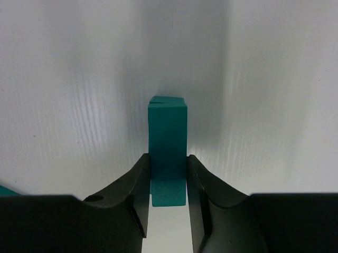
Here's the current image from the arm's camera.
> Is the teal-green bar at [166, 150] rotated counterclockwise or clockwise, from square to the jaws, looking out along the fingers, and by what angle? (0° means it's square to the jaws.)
0 degrees
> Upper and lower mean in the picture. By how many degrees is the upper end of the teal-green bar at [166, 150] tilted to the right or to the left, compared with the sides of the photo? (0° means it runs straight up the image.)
To the left by 1 degree
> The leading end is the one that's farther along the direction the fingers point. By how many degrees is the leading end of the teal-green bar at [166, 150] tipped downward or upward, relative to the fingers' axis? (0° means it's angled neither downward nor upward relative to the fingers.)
Upward by 57 degrees
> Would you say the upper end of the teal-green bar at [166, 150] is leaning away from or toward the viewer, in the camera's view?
Toward the viewer
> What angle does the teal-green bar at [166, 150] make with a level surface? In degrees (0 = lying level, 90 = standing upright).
2 degrees
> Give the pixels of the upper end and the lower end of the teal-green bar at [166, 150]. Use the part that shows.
[166, 96] and [167, 206]
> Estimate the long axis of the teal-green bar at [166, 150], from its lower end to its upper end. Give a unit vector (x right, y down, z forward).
(-0.01, -0.97, -0.26)
